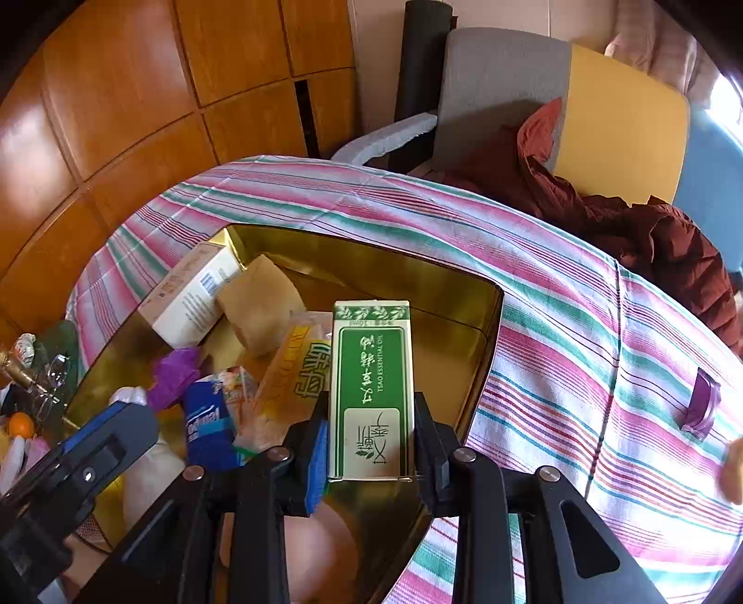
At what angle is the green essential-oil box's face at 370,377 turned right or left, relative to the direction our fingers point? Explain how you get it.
Normal (right, down, forward): (-0.02, -0.48, -0.88)
Fingers: (-0.01, -0.18, 0.98)
Result: left by 2 degrees
